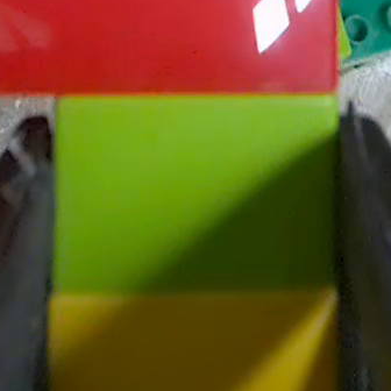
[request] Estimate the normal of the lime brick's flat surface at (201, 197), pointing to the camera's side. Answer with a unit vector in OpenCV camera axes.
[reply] [0.01, 0.45, -0.89]
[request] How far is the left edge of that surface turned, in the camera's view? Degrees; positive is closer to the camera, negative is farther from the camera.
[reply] 1
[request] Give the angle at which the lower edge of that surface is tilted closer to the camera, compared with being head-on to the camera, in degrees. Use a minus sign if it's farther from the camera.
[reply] -27
